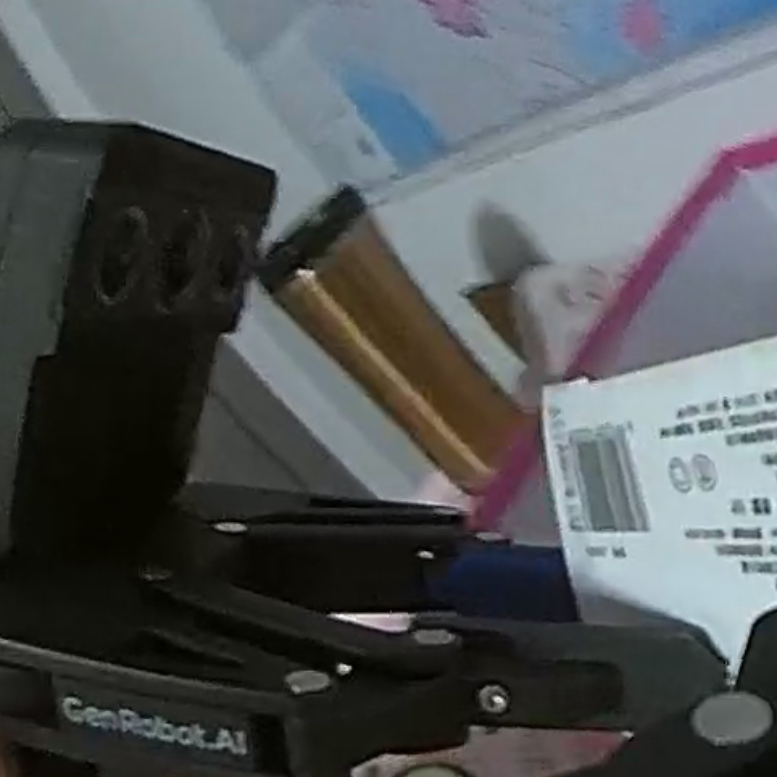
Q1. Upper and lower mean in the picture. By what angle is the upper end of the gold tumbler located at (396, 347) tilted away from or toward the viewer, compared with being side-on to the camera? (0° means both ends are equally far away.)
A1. 19 degrees toward

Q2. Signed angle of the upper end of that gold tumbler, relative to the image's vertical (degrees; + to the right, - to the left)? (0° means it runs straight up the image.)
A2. -40

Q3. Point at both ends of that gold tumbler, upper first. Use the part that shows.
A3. (298, 222) and (502, 468)

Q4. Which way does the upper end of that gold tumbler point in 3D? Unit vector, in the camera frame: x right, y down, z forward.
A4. [-0.64, -0.69, -0.34]

